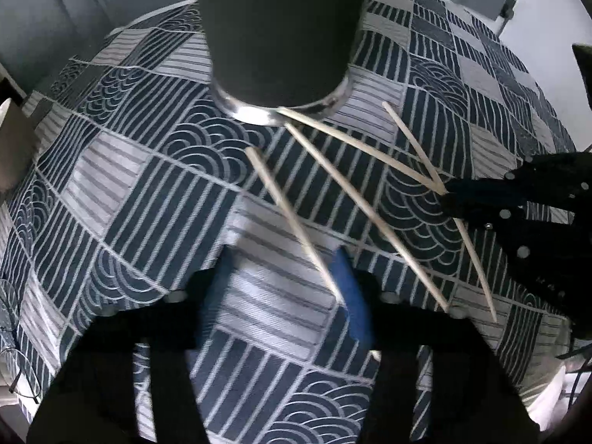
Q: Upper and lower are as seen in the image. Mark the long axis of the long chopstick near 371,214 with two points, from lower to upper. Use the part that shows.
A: 448,309 and 285,123
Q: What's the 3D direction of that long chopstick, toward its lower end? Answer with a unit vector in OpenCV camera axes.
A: (0.64, 0.76, -0.15)
